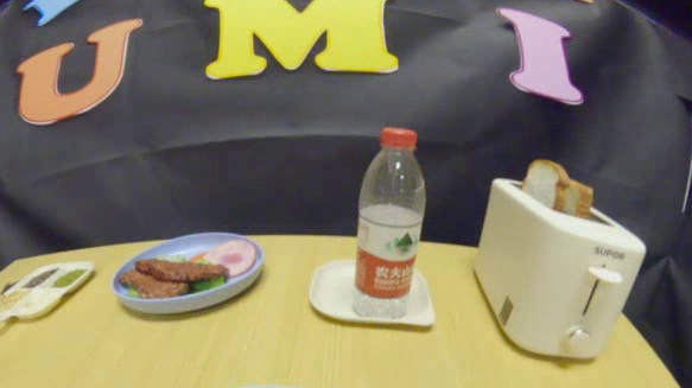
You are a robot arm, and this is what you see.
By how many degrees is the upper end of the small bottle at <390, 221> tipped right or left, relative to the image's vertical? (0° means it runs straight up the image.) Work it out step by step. Ends: upper <398, 128>; lower <379, 318>
Result: right by 6°
